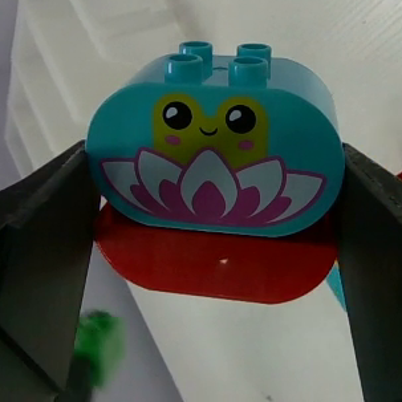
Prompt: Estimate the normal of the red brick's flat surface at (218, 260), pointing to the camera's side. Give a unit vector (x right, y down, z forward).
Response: x=-0.18, y=0.37, z=-0.91

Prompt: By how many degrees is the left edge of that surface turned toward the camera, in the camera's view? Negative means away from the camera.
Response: -10

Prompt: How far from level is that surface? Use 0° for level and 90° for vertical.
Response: 47 degrees

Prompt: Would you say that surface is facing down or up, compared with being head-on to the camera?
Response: down

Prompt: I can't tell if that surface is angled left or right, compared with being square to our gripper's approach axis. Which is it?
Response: left

